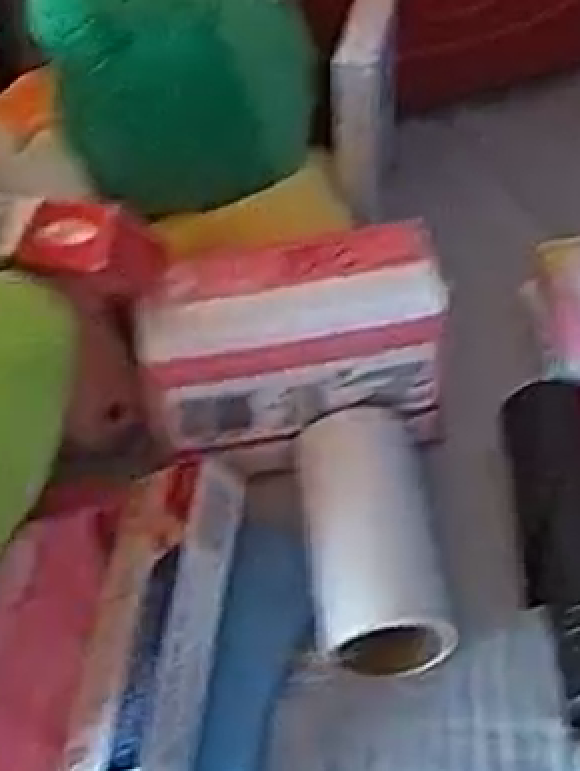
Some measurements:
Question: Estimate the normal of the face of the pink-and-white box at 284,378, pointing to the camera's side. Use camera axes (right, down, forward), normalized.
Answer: (0.14, 0.66, -0.73)

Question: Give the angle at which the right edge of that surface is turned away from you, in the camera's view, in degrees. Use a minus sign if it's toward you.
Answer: 10

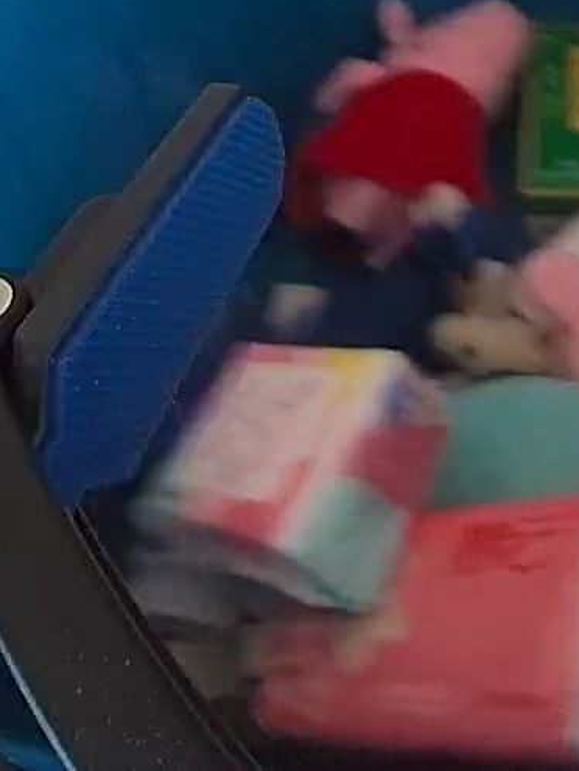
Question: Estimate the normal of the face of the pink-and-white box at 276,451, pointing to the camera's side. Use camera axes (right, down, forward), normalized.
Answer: (-0.38, -0.60, -0.70)

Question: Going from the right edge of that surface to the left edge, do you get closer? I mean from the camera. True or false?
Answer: False

